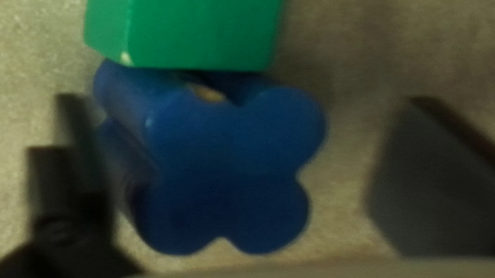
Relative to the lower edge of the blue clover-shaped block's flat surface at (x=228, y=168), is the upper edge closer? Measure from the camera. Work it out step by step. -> Normal (right, down, forward): x=0.48, y=0.31, z=-0.82
Result: yes
